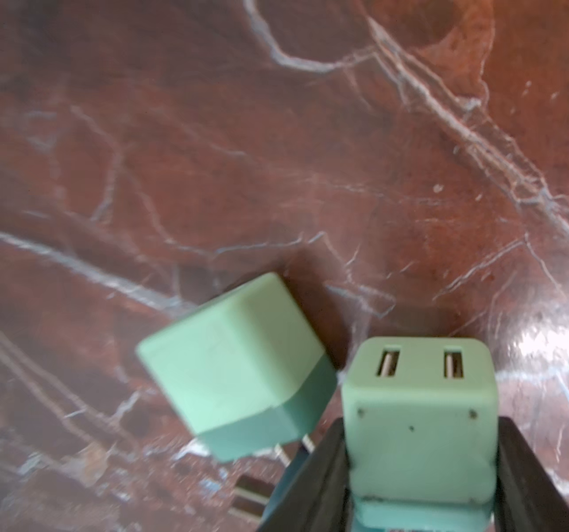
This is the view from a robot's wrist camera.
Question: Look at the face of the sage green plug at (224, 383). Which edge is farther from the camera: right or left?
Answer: the left edge

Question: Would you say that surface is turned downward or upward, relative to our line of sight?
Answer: downward

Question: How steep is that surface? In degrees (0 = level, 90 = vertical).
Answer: 3°

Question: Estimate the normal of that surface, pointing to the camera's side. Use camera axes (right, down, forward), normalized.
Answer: [-0.50, 0.31, -0.81]

